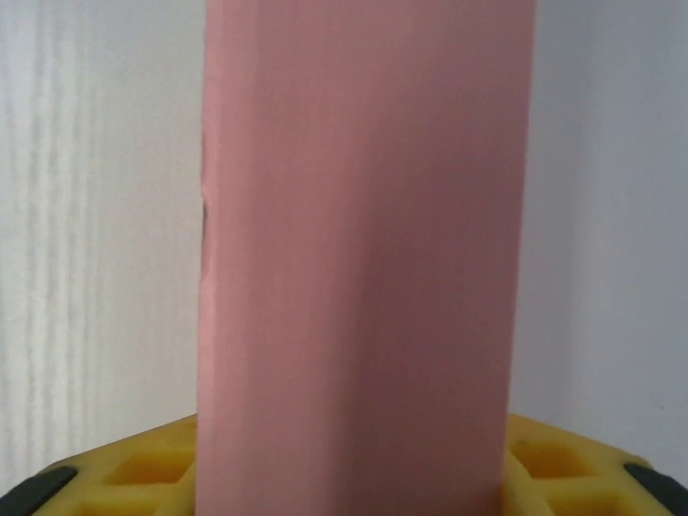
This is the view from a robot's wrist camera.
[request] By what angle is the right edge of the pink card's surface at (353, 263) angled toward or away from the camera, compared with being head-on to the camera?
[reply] Away by 8 degrees.
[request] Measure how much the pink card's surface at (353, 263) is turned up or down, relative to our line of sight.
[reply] Down by 5 degrees.
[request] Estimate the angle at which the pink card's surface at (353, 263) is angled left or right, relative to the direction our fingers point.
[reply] Right by 8 degrees.
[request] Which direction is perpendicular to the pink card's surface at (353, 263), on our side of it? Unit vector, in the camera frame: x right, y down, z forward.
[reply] x=0.12, y=0.06, z=-0.99
